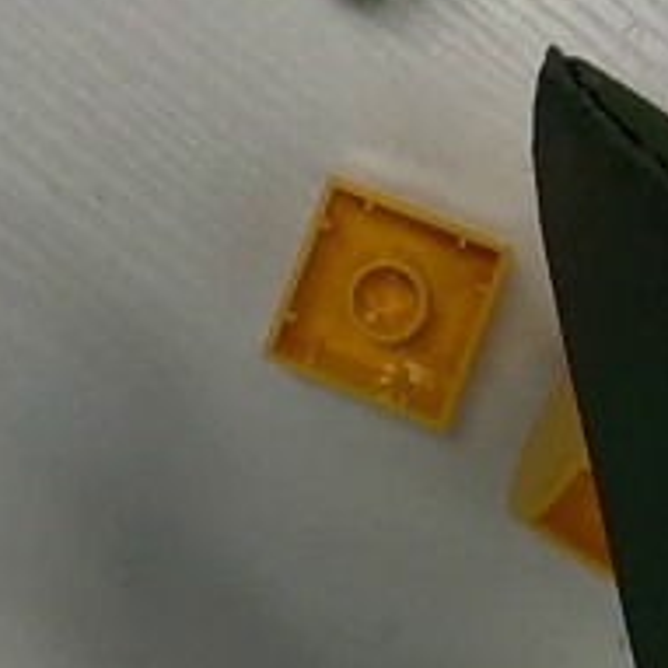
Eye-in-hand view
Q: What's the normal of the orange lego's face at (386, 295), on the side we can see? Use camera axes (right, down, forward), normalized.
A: (-0.06, 0.12, -0.99)
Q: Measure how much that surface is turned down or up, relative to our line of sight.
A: 6° down
